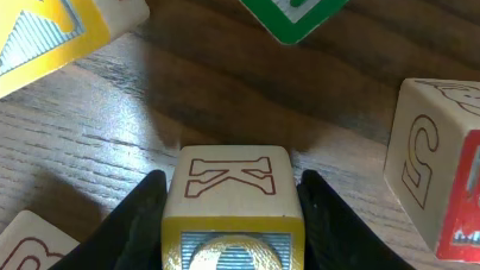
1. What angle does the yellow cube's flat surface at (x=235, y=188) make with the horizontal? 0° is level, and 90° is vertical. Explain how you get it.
Normal (right, down, forward): x=-0.01, y=-0.90, z=-0.43
Up: x=0.00, y=0.44, z=-0.90
Result: 89°.
